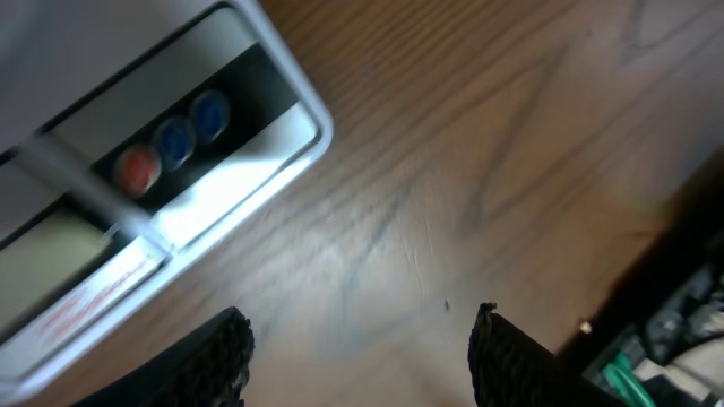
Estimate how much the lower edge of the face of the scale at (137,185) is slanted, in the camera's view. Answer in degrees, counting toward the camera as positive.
-19

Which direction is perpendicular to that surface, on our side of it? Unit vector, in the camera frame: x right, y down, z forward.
[0.45, 0.37, -0.81]

